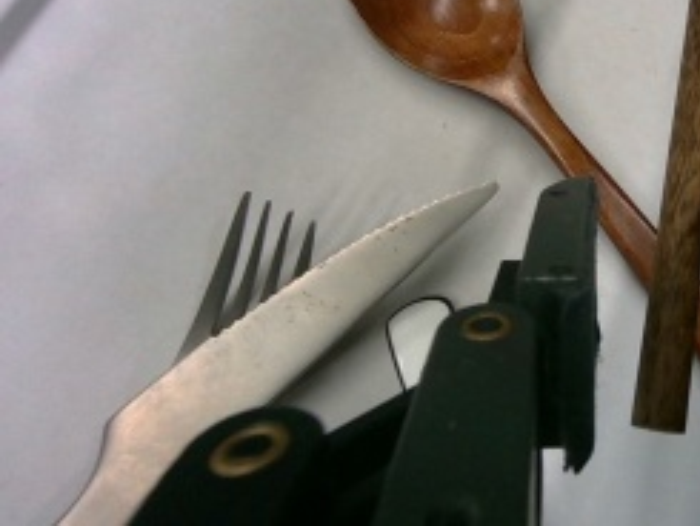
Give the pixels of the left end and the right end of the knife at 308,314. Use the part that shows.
47,507 and 491,178
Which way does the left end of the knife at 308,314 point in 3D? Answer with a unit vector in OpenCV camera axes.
[-0.78, 0.60, 0.19]
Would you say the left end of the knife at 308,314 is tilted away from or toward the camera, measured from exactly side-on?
away from the camera
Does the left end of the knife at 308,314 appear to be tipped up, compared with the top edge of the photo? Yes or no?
no
